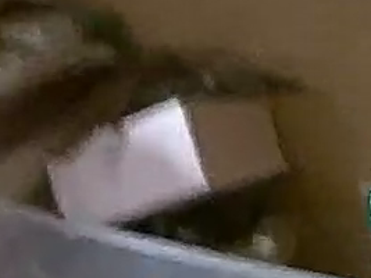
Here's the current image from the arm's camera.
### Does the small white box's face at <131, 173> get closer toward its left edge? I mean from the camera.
no

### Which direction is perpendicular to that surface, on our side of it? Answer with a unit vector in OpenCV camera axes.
x=-0.48, y=0.14, z=-0.86

